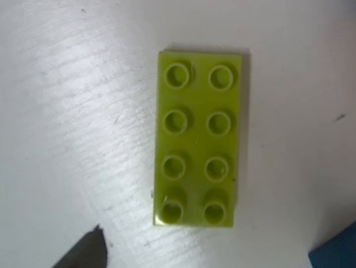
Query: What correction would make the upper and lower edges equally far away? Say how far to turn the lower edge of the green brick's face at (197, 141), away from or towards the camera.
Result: Turn it 15° towards the camera.
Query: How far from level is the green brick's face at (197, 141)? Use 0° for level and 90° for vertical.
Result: 4°.
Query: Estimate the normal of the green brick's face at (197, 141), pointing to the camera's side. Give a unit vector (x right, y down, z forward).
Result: x=-0.12, y=0.24, z=-0.96
